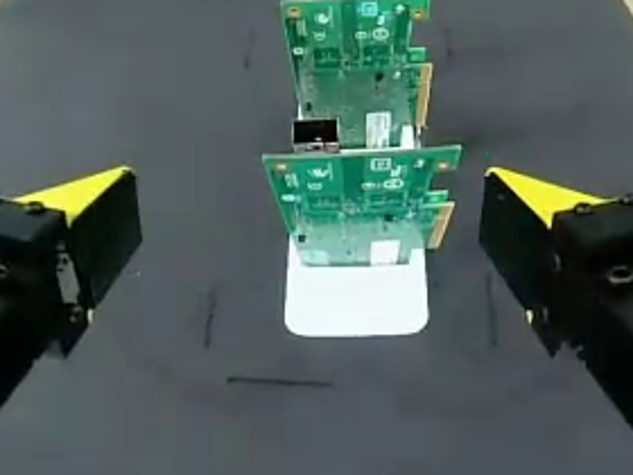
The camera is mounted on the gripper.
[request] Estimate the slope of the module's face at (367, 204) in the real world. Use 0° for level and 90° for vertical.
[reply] 89 degrees
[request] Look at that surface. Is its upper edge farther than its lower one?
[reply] no
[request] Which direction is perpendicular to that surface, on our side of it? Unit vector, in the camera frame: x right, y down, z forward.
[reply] (-0.04, 0.94, -0.35)
